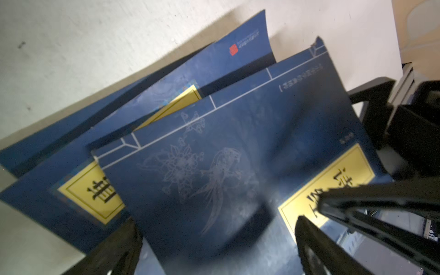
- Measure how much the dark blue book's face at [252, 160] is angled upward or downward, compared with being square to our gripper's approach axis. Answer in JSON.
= {"direction": "up", "degrees": 26}
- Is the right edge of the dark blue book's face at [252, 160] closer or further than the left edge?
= further
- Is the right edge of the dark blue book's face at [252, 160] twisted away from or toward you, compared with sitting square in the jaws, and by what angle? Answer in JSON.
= {"direction": "away", "degrees": 10}
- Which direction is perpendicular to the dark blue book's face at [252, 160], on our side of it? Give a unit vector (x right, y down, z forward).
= [0.18, 0.01, -0.98]
